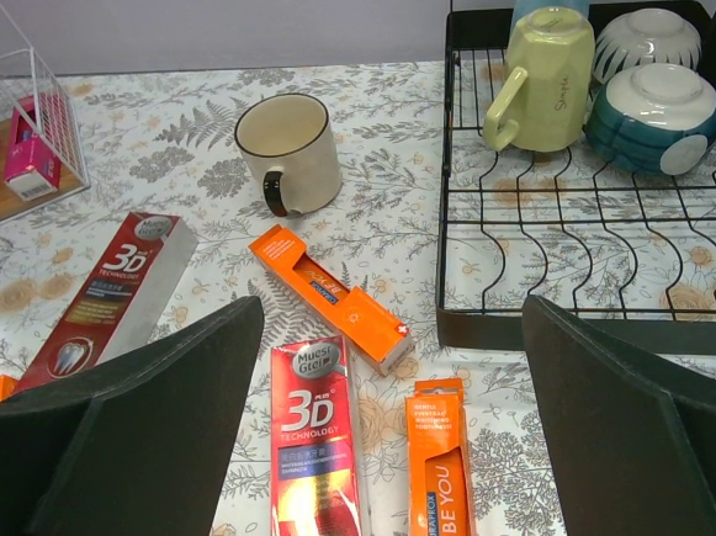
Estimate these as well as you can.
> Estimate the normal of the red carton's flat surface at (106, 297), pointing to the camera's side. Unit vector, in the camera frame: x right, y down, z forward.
[-0.14, -0.56, -0.81]
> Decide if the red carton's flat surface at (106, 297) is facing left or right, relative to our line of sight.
Left
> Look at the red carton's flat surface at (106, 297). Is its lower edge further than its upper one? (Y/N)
N
